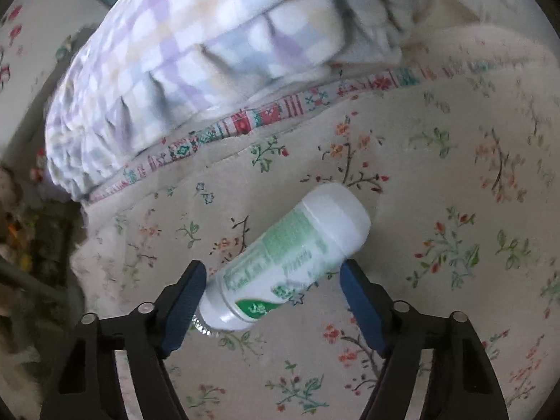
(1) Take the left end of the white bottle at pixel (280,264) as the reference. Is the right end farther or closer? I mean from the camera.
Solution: Closer.
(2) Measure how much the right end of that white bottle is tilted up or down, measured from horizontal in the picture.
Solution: 39 degrees up.
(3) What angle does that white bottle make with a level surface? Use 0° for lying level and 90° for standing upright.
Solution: 1 degree.
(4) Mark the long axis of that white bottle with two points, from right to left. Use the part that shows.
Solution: (356,198) and (200,324)
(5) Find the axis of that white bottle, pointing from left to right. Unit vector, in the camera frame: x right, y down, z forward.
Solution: x=0.75, y=-0.66, z=-0.10
